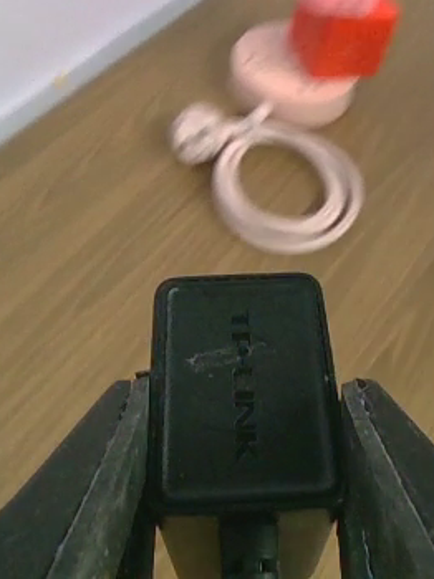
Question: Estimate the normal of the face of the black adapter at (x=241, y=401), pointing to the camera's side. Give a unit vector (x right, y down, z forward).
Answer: x=0.00, y=-0.55, z=-0.84

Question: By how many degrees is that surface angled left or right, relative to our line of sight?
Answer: 2° right

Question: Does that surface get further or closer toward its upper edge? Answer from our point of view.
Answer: further

